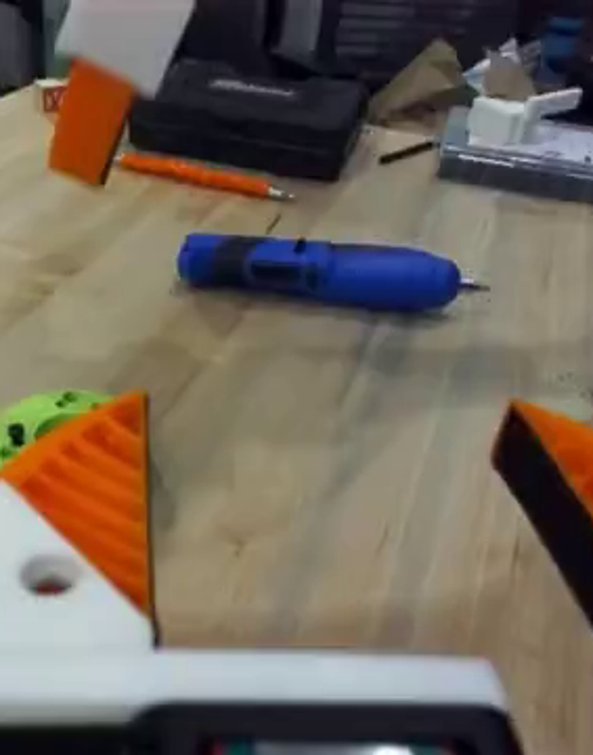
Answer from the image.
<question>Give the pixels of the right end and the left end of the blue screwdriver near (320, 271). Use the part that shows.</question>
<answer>(474, 288) and (177, 256)</answer>
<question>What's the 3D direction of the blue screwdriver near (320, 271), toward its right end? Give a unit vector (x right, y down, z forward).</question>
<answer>(0.99, 0.13, 0.02)</answer>
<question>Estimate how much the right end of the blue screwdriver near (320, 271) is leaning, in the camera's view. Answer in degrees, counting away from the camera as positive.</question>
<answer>2</answer>
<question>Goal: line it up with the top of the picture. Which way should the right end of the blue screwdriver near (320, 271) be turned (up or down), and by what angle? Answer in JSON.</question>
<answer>{"turn": "up", "degrees": 6}</answer>
